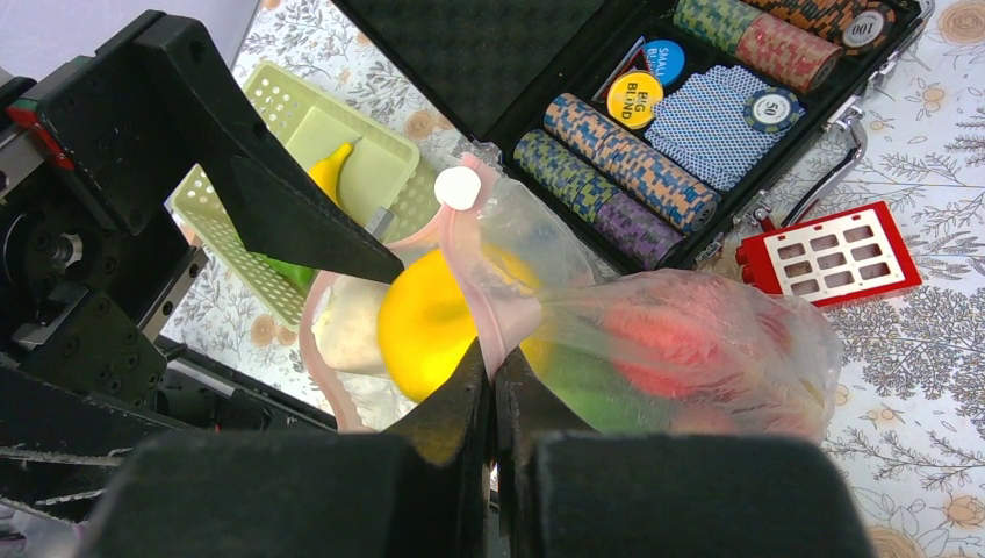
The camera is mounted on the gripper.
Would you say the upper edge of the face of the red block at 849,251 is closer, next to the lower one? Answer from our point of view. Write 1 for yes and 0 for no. 0
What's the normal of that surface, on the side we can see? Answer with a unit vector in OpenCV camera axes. (-0.39, -0.24, -0.89)
